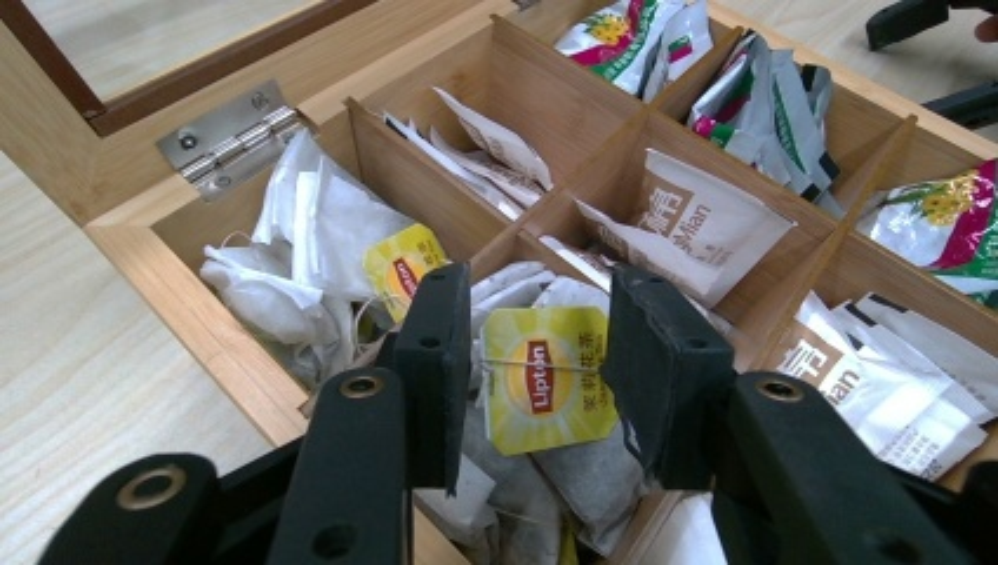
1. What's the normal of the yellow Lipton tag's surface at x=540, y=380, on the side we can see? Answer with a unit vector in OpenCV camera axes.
[0.41, -0.08, -0.91]
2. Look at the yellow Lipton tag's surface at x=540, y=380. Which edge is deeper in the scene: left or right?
right
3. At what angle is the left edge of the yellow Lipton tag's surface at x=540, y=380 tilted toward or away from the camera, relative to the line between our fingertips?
24 degrees toward
